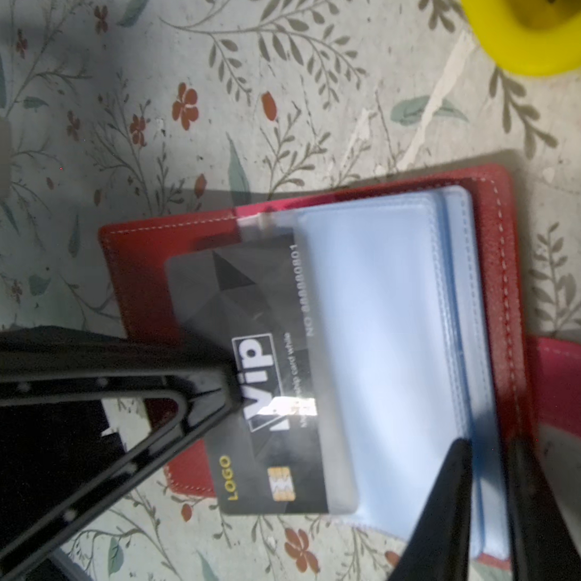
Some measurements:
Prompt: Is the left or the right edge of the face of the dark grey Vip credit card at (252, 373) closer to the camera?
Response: the right edge

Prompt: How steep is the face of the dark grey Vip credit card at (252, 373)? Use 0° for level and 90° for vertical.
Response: 15°

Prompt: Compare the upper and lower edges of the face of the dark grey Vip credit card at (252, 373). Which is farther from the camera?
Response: the lower edge

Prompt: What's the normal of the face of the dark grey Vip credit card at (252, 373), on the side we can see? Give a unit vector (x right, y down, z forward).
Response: [-0.60, 0.19, -0.78]

